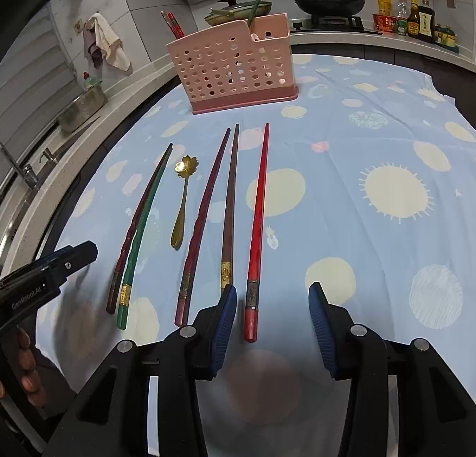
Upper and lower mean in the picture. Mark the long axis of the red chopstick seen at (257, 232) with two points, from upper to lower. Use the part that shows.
(267, 123) and (249, 342)
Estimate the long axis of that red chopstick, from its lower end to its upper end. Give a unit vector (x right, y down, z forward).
x=0.12, y=-0.83, z=0.55
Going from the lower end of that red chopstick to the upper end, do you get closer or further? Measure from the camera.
Further.
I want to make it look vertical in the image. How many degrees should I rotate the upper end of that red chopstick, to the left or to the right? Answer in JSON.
{"turn": "left", "degrees": 5}
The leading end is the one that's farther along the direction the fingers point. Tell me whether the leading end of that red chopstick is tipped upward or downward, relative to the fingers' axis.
Up.
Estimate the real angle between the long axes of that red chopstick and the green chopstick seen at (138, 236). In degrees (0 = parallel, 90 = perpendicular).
6°.
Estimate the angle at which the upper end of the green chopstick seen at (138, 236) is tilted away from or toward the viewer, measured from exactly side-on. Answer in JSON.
{"direction": "away", "degrees": 35}
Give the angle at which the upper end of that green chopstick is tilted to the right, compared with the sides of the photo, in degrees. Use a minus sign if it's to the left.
16
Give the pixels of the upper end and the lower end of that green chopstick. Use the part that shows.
(171, 148) and (120, 329)
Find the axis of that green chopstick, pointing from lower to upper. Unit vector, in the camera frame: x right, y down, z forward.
x=0.02, y=-0.81, z=0.58
